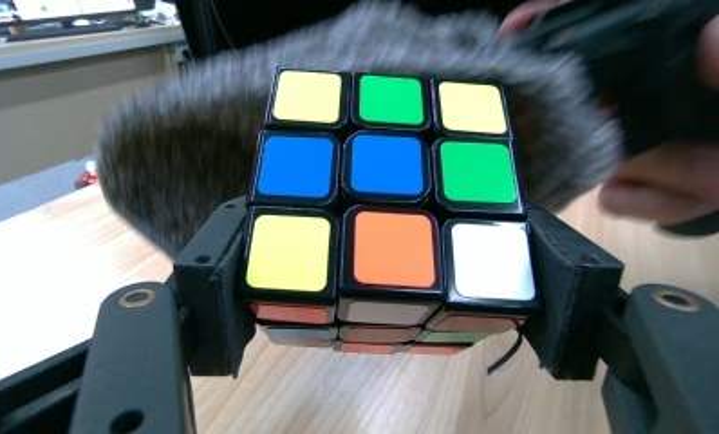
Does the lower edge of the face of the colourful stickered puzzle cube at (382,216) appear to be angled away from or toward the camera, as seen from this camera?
toward
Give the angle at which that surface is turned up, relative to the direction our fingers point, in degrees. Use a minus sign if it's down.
42
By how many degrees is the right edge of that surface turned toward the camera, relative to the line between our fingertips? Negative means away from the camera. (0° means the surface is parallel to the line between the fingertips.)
0
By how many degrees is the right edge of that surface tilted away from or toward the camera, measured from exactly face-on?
away by 7 degrees
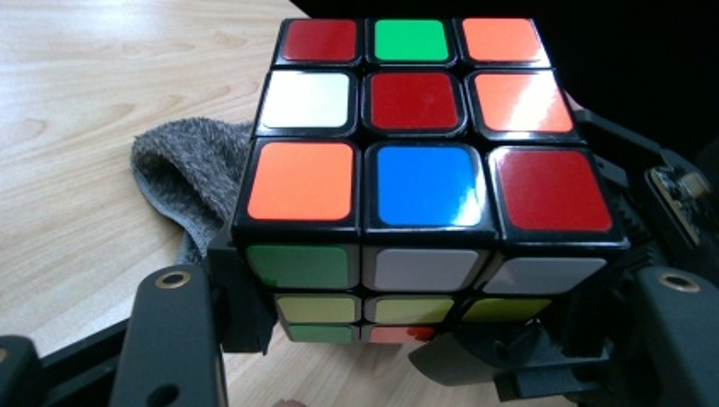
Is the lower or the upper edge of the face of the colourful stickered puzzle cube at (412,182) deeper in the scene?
upper
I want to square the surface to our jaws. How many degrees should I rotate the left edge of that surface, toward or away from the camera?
turn it toward the camera by 1 degree
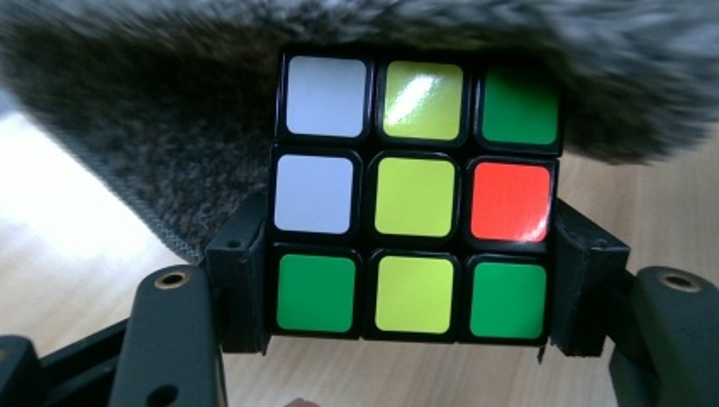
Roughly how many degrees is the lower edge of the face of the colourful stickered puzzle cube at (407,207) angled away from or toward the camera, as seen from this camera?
away by 3 degrees
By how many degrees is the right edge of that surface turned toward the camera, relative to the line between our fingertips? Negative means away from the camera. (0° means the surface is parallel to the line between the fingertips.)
2
